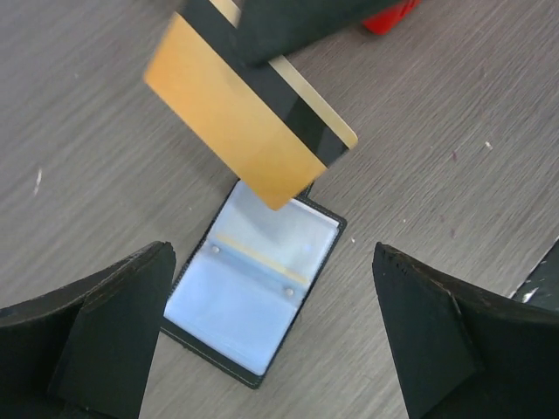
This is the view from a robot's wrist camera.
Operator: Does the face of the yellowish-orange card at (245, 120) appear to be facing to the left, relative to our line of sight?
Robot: yes
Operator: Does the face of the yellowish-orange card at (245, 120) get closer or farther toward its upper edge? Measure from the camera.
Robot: closer
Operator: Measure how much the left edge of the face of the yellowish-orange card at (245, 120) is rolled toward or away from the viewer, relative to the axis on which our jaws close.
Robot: 23 degrees away from the viewer
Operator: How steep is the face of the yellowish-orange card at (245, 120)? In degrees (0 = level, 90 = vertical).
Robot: 50 degrees
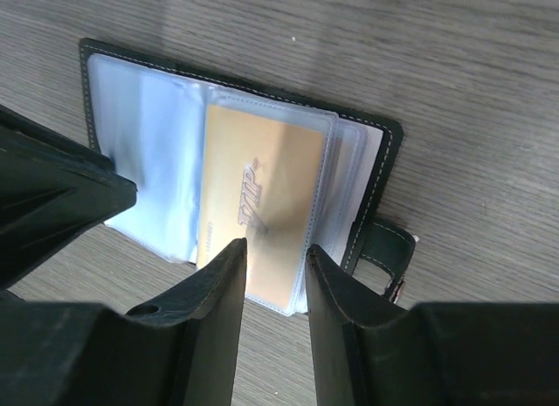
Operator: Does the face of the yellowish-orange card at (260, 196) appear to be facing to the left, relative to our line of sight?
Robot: yes
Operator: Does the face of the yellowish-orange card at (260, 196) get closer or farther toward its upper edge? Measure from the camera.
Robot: closer
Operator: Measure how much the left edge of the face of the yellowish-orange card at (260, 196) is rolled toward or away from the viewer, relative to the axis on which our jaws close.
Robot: 23 degrees away from the viewer
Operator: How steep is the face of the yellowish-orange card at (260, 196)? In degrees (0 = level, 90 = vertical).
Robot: 2 degrees
